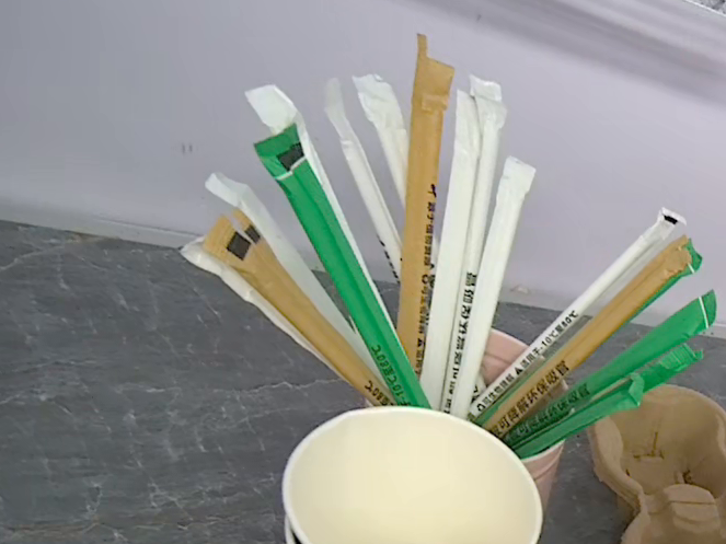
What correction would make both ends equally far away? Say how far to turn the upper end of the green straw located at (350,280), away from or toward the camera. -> turn it away from the camera by 32°
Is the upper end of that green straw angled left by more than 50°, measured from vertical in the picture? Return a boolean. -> false
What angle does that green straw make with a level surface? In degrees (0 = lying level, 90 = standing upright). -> 66°
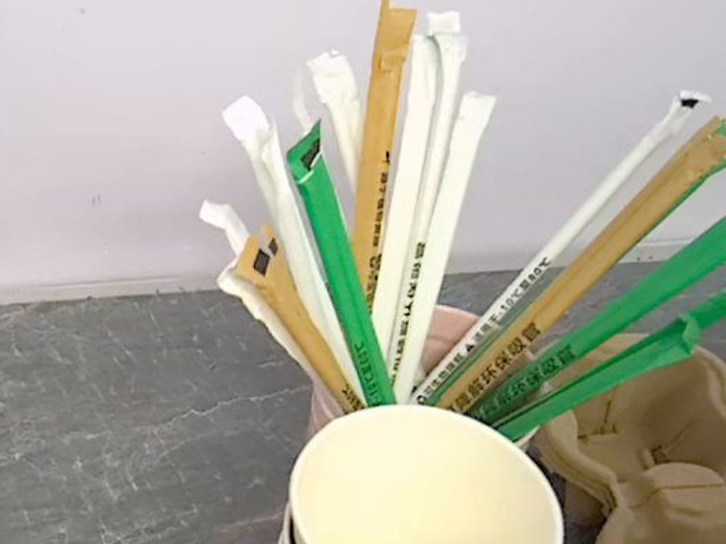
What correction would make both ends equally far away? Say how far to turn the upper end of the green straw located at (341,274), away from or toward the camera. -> turn it away from the camera by 36°
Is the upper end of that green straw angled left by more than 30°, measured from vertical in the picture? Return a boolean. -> false
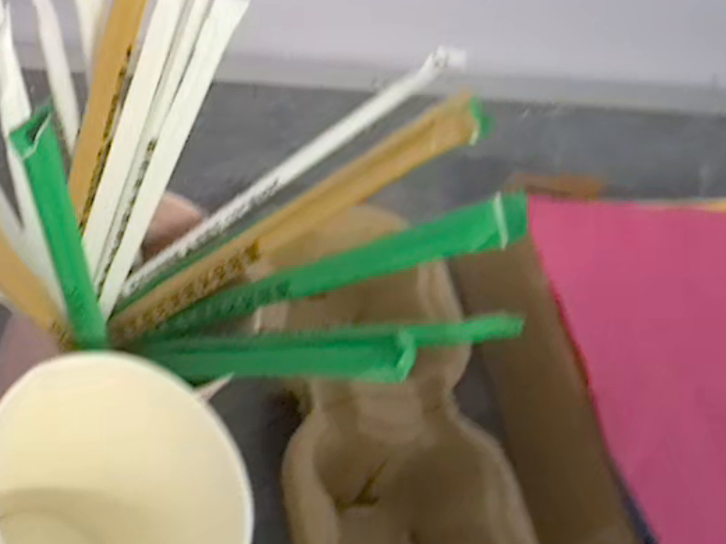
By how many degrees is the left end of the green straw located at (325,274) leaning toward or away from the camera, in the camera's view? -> away from the camera by 33°
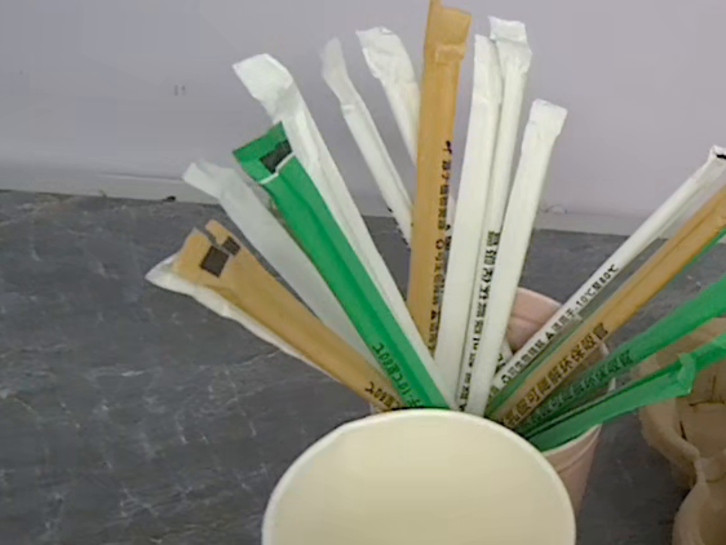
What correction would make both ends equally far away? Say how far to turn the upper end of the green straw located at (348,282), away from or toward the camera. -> turn it away from the camera by 37°
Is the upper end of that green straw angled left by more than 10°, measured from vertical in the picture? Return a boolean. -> true
